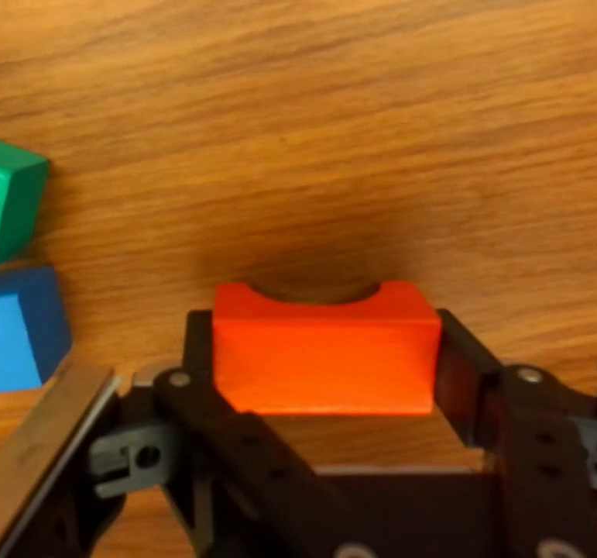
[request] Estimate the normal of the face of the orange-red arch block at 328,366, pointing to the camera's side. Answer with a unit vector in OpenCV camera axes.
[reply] [0.10, 0.30, -0.95]
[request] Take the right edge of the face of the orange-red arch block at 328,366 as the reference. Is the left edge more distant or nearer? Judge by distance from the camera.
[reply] nearer
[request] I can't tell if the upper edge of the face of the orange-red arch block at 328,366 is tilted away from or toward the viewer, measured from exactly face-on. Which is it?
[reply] toward the viewer
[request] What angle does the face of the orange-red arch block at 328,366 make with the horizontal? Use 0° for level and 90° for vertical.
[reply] 3°
